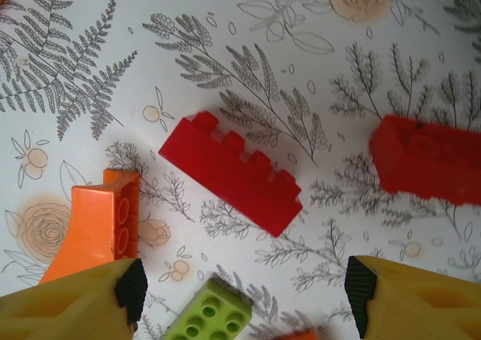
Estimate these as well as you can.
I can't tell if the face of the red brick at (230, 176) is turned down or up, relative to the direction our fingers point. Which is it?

up

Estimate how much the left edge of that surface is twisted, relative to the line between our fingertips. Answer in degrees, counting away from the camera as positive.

2

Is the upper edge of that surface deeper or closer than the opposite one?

closer

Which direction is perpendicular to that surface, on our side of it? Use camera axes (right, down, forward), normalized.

[-0.04, 0.26, -0.97]

